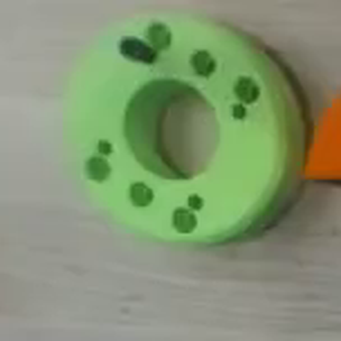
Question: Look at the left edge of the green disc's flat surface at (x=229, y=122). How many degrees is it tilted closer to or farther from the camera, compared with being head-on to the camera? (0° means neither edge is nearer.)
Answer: 30 deg farther

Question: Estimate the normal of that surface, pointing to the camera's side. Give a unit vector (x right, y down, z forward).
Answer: x=-0.55, y=-0.05, z=-0.83

